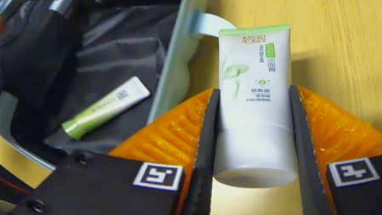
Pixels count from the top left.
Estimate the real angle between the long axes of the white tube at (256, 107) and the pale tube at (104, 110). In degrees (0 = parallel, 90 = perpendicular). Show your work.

Ends: upper (255, 25); lower (256, 187)
Axis, lower to upper (right, down, forward): [0.15, -0.88, 0.46]
Other ends: right (142, 84); left (67, 134)
Other axis, left to right: [0.75, -0.66, 0.01]
Result: 45°

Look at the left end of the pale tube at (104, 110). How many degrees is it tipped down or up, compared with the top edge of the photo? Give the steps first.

Ends: left (67, 134); right (142, 84)
Result: down by 34°

